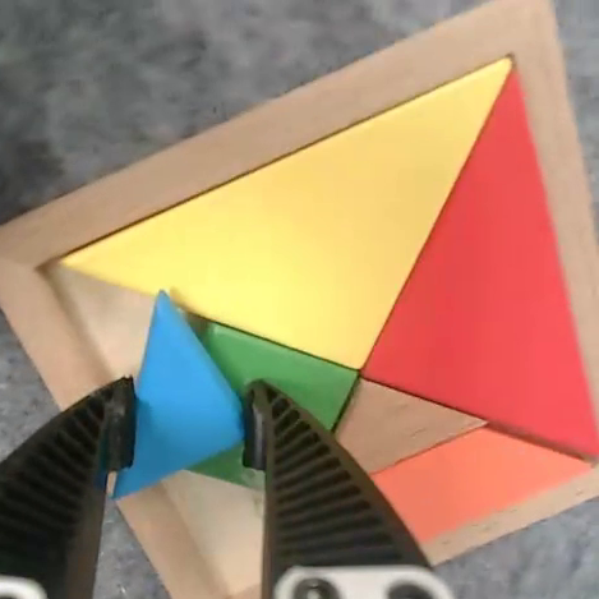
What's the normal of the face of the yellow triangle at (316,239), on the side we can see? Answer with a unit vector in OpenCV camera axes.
(0.27, 0.27, -0.93)
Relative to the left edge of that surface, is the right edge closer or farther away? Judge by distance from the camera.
farther away
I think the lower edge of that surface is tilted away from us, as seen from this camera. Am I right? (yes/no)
yes
